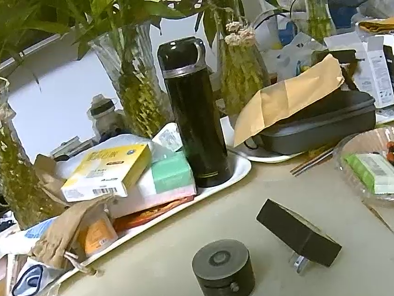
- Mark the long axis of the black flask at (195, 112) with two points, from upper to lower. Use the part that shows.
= (176, 39) and (215, 185)
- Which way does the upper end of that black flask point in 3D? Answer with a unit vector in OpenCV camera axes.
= (-0.26, -0.91, -0.33)
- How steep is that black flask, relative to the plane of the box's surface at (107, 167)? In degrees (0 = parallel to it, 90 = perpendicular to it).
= 80°
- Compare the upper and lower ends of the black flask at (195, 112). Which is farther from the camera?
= lower
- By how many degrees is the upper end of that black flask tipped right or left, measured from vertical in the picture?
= 15° left
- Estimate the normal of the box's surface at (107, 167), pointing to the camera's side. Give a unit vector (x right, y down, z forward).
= (-0.20, -0.85, -0.48)
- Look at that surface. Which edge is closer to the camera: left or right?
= right
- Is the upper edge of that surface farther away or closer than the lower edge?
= farther away
